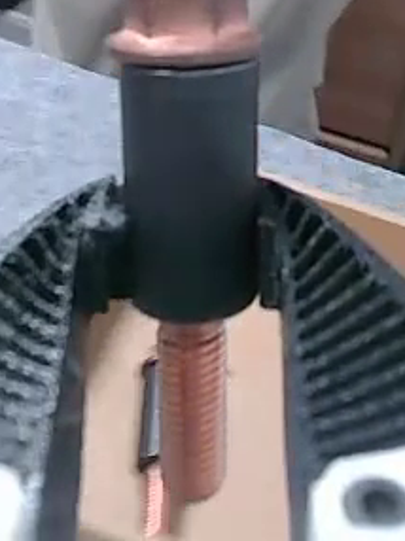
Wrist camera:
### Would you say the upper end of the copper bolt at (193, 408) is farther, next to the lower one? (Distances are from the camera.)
No.

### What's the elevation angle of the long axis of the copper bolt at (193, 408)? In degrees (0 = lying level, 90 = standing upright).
76 deg.

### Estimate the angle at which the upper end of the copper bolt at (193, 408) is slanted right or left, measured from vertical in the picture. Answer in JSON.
{"direction": "left", "degrees": 2}

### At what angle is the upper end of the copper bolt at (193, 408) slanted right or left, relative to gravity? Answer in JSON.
{"direction": "left", "degrees": 5}

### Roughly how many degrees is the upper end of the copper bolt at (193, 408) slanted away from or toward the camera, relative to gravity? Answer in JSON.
{"direction": "away", "degrees": 13}

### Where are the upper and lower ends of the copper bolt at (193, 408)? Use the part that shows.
(189, 323) and (197, 501)

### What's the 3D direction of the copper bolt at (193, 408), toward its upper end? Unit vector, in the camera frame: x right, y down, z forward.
x=-0.03, y=-0.81, z=-0.58

